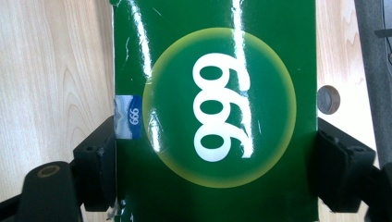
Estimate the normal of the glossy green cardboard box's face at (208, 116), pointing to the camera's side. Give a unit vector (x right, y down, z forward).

x=0.02, y=0.04, z=-1.00

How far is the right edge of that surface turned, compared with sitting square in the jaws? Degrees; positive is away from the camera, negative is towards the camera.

1

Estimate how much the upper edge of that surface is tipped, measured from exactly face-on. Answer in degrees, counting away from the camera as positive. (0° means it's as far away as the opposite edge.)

-4

